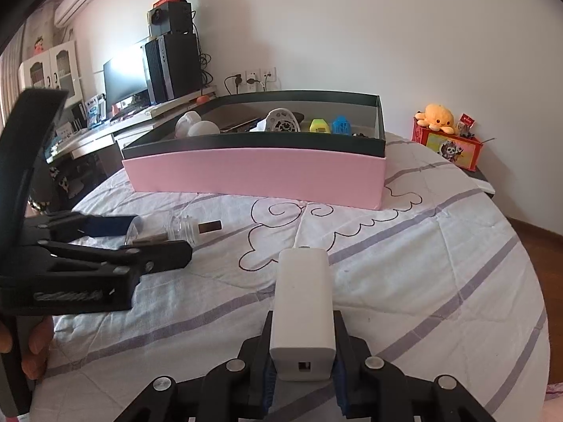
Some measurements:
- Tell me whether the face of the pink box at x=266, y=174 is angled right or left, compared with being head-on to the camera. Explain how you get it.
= Normal (right, down, forward): (-0.32, 0.54, -0.78)
Result: Left
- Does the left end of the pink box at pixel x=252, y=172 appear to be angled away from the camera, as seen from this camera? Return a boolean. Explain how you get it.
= Ends: left x=122, y=175; right x=383, y=186
Axis, right to left (right, down, forward): (-0.94, -0.12, 0.31)
Result: True
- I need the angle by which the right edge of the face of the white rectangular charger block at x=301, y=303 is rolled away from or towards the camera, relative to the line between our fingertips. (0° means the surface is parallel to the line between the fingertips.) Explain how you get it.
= Normal (right, down, forward): (-0.12, -0.81, -0.57)
Line between the fingertips: (1.00, 0.00, -0.08)
Result: 4 degrees towards
